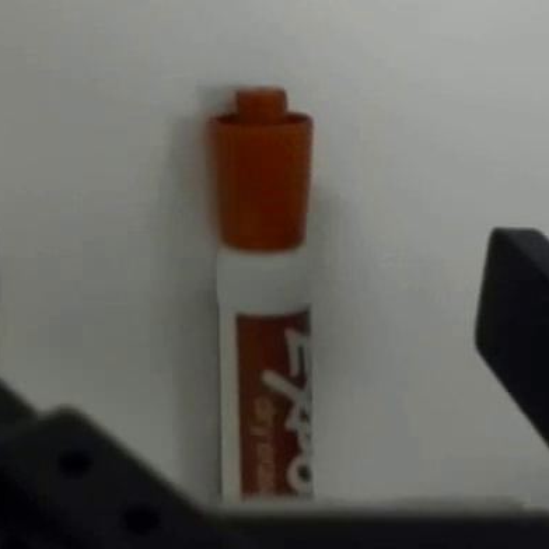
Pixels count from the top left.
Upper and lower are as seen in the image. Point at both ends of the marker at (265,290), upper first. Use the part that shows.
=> (263,87) and (266,503)
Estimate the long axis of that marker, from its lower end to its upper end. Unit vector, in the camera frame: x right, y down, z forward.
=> x=0.01, y=-0.96, z=-0.29
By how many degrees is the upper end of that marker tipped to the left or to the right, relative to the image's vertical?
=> 0 degrees
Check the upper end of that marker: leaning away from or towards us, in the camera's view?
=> Towards us
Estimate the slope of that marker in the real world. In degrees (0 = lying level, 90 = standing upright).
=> 1 degree
